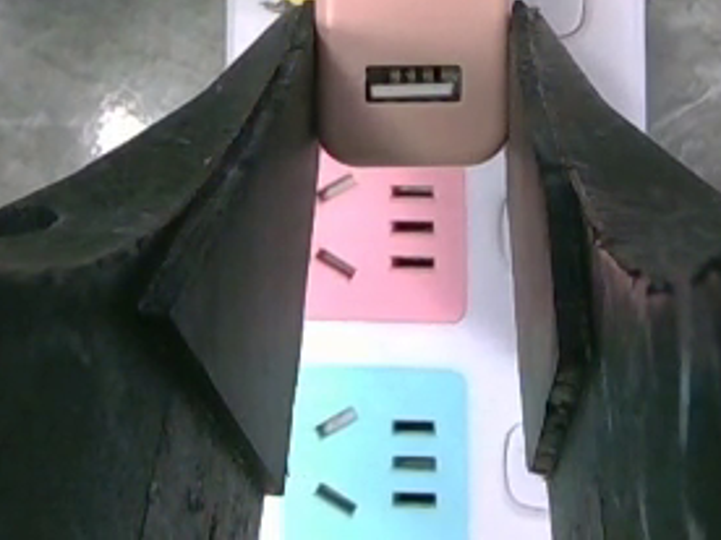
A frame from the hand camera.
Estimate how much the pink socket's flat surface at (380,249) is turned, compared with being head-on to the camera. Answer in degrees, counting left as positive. 5
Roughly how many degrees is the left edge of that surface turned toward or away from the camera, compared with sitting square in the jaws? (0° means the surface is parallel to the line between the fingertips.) 0 deg
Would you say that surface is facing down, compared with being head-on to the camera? yep
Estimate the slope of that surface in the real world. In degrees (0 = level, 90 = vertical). 7 deg
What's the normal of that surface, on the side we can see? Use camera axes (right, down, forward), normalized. x=-0.10, y=0.34, z=-0.93
